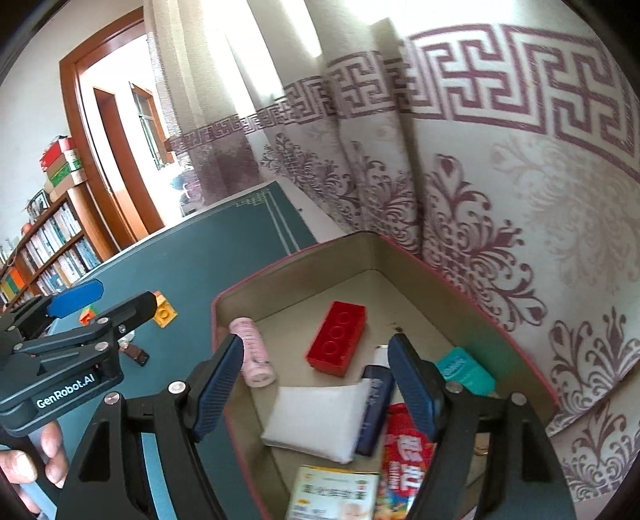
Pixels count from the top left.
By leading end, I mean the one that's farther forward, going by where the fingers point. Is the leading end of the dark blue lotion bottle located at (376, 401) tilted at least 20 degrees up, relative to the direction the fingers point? Yes.
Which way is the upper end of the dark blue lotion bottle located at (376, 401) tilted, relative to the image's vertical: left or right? Right.
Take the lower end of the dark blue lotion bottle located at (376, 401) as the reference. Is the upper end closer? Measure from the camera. No.
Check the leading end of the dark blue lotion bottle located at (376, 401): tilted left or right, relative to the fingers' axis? Right.
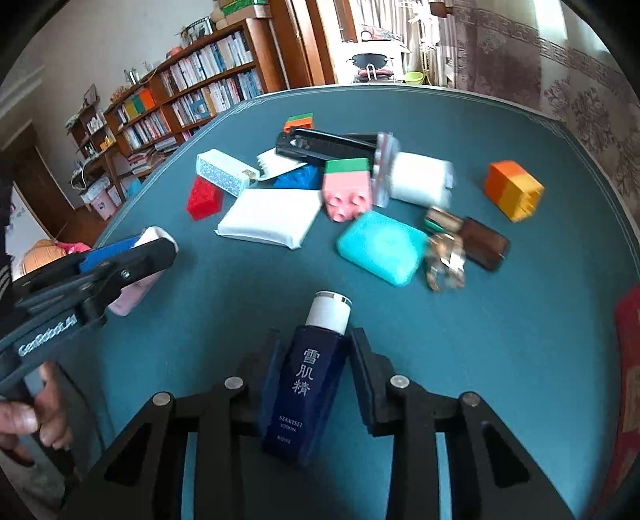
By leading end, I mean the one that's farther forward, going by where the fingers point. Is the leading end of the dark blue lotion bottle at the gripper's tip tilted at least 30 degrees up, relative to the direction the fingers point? Yes.
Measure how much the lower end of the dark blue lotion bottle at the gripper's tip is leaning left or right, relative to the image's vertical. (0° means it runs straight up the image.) Left by 16 degrees.
